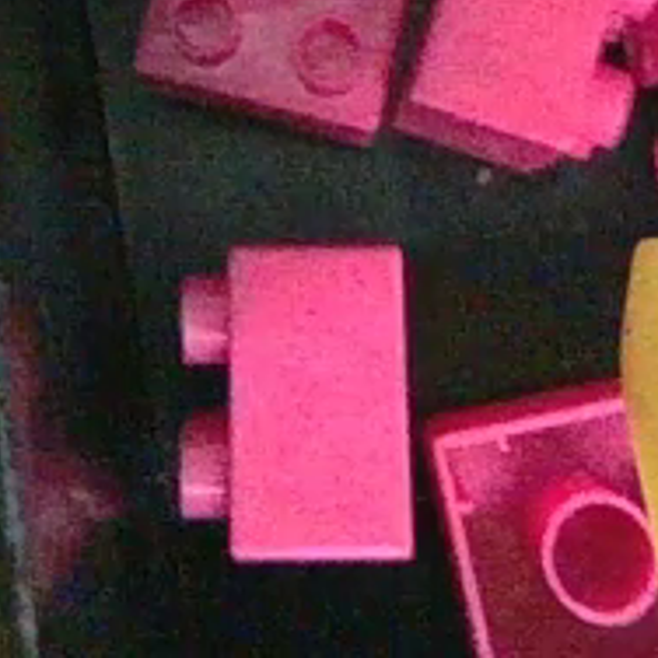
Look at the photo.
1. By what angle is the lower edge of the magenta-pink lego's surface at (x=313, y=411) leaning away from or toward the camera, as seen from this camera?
6 degrees away from the camera
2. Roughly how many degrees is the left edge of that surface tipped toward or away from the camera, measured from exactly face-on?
1 degree away from the camera
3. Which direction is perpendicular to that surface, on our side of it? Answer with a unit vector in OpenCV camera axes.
(-0.01, 0.05, -1.00)
